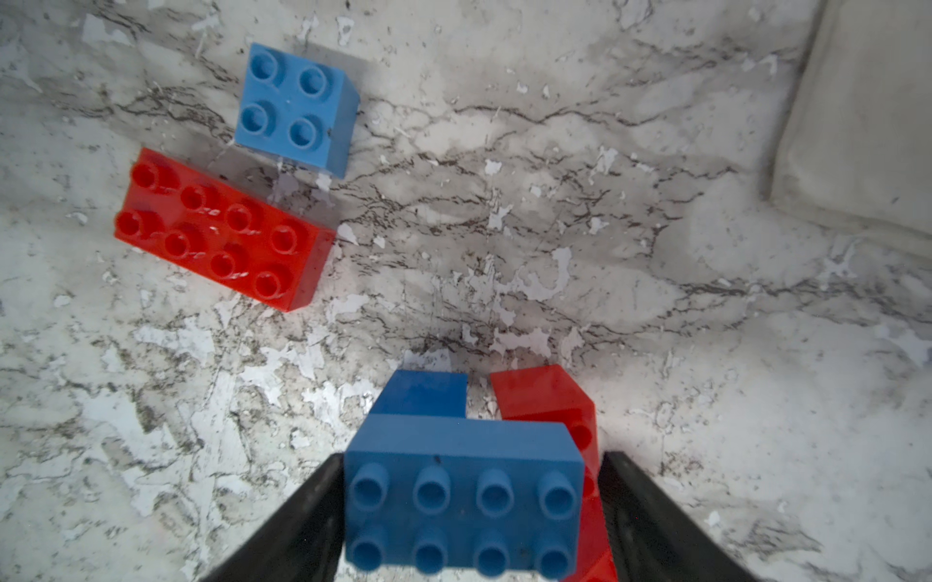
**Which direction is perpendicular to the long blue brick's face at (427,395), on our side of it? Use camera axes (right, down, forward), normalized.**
x=0.08, y=-0.99, z=-0.10

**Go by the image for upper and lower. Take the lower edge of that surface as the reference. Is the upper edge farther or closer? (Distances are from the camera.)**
Farther

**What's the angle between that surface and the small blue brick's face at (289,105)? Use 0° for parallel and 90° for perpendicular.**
90 degrees

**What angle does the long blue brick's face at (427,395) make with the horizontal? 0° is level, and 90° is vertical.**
89 degrees

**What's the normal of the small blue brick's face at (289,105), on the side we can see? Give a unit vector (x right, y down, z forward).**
x=0.05, y=0.11, z=-0.99

